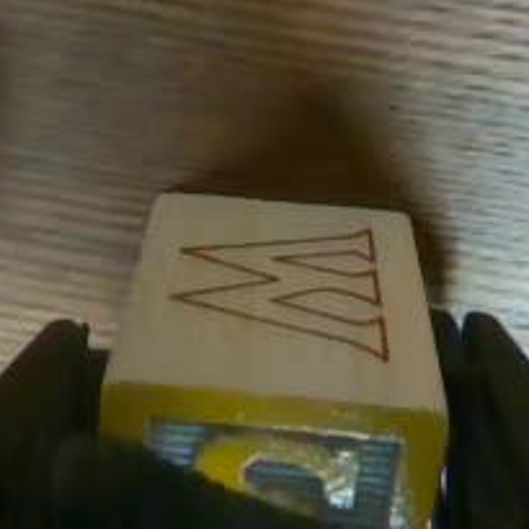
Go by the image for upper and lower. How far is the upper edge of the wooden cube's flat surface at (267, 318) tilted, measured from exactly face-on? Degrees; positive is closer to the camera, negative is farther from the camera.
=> -49
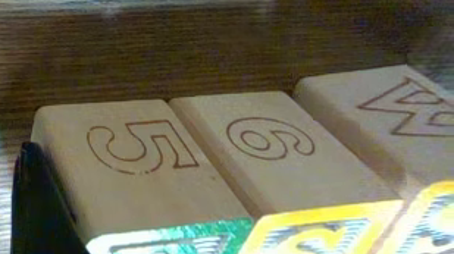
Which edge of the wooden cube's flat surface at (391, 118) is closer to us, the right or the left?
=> left
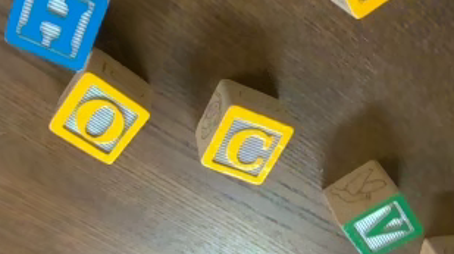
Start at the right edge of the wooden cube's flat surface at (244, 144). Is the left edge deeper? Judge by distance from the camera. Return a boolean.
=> false
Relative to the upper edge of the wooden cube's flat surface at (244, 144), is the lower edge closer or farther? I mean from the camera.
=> farther
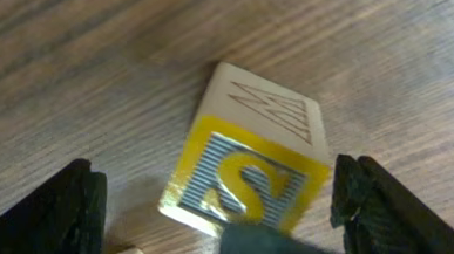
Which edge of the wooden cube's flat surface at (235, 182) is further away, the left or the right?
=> left
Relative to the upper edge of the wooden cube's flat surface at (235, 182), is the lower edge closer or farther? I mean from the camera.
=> farther
